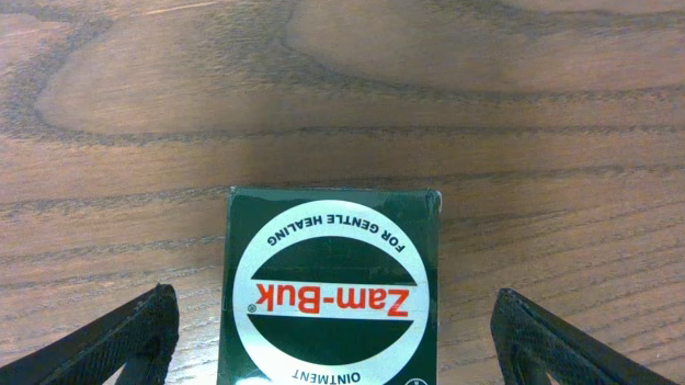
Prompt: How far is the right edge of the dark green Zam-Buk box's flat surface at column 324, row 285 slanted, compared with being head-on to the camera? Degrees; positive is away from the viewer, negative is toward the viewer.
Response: -3

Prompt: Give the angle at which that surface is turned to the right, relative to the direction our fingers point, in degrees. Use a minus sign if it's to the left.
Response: -1

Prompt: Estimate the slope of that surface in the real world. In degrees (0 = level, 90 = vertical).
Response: 2°

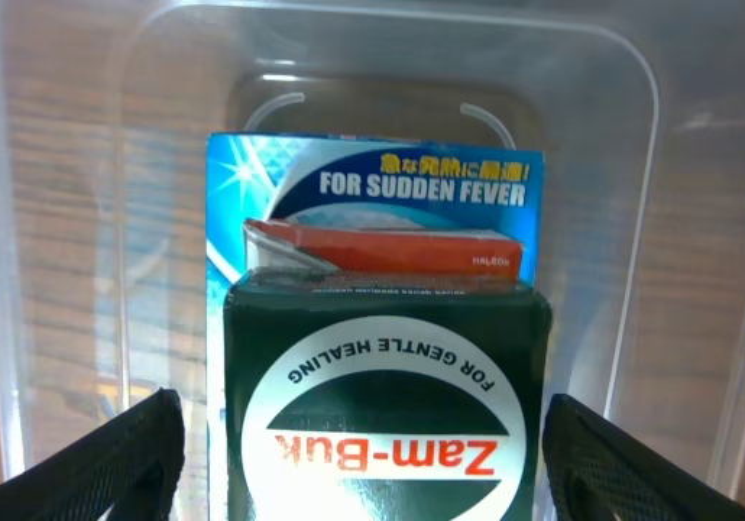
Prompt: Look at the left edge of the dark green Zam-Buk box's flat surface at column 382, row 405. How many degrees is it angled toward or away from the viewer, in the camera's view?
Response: toward the viewer by 4°

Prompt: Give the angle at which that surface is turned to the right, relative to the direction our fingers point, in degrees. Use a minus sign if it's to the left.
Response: 2

